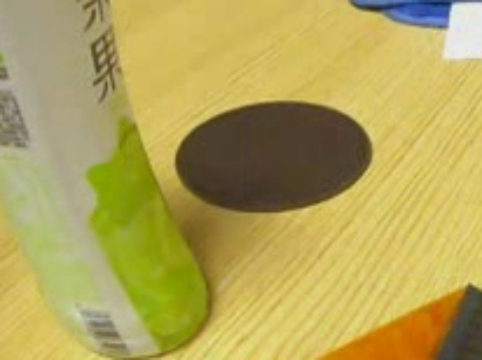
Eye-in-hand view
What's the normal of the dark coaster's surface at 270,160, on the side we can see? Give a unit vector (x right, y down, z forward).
x=-0.17, y=-0.79, z=-0.58
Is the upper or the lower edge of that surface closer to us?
the lower edge
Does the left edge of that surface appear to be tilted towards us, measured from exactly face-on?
no
